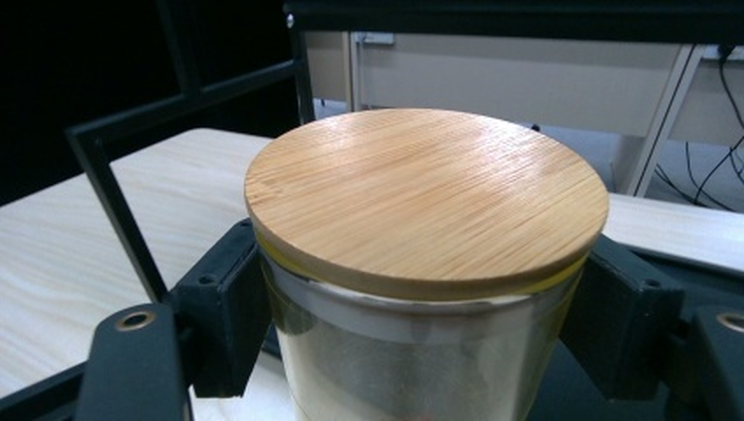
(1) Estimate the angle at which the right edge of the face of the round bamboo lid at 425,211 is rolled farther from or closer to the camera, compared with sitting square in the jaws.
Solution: 0 deg
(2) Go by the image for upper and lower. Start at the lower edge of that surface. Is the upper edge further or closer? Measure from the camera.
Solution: further
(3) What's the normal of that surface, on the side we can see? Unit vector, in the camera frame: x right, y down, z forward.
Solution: x=0.01, y=-0.82, z=-0.58
